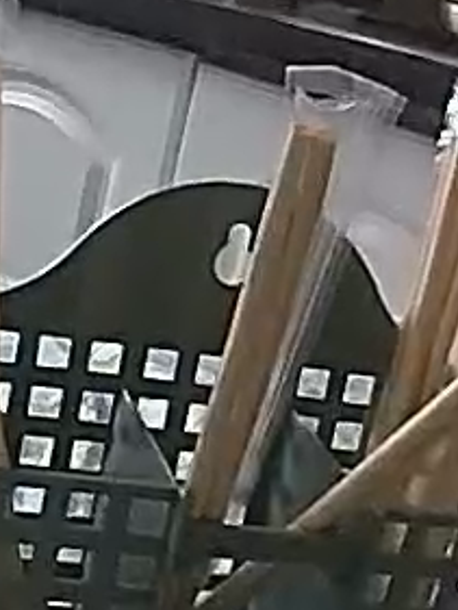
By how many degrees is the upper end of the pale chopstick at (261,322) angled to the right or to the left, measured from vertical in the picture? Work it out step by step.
Ends: upper (319,123); lower (200,519)
Result: 17 degrees right.

